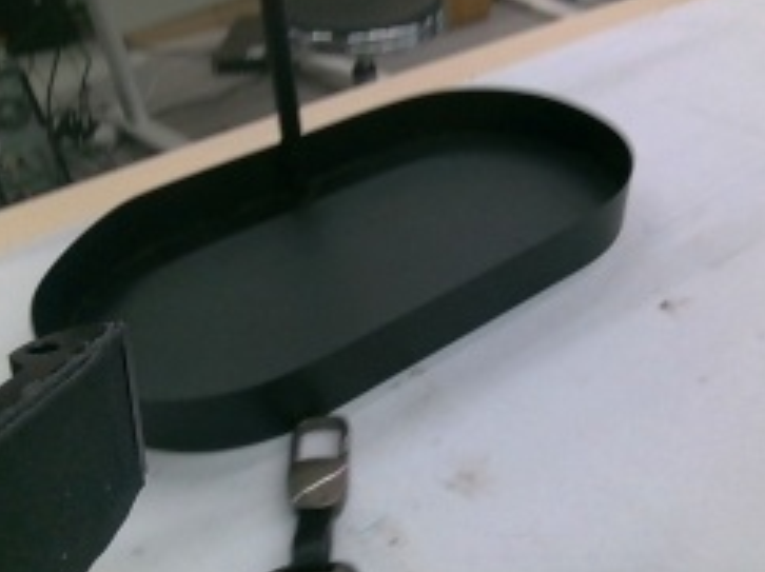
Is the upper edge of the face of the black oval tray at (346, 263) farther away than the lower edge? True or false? true
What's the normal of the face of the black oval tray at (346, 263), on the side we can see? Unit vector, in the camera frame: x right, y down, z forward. (-0.07, -0.76, -0.64)
